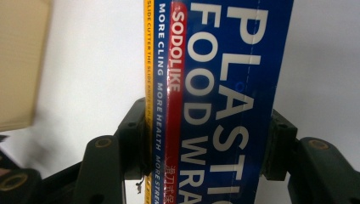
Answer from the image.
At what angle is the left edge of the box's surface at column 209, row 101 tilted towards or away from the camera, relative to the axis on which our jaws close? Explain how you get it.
Normal (right, down, forward): x=0.06, y=0.24, z=-0.97
Line between the fingertips: x=1.00, y=0.01, z=0.01
Result: Towards by 3°.
